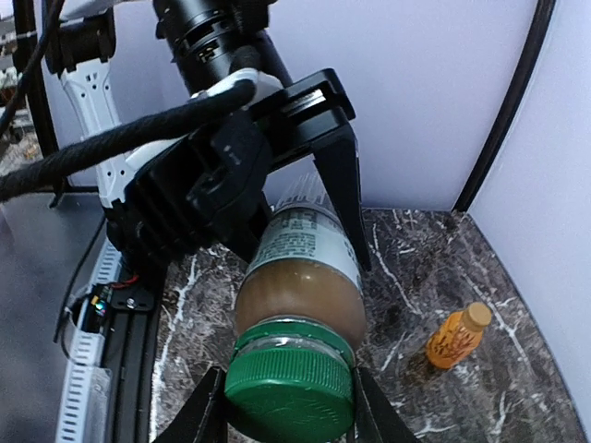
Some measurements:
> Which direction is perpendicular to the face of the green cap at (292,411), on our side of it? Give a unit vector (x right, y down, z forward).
x=-0.04, y=0.32, z=-0.95
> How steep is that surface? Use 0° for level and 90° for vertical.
68°.
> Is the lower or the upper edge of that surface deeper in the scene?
Lower.
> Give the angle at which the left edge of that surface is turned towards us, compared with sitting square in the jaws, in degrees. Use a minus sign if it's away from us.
-4
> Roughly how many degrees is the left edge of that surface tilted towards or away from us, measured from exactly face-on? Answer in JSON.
{"direction": "away", "degrees": 5}
